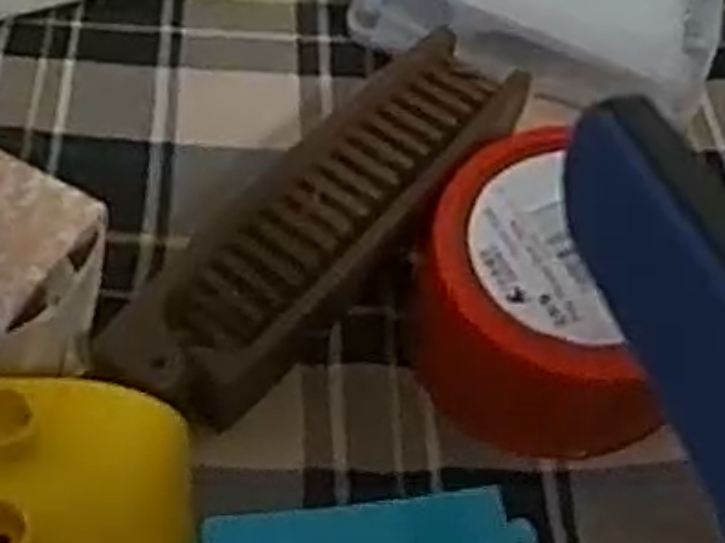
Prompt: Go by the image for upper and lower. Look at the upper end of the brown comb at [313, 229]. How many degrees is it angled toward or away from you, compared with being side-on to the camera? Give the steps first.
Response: Ends: upper [486, 39]; lower [128, 407]
Axis, lower to upper (right, down, forward): x=0.55, y=-0.63, z=0.55
Result: 36° away.

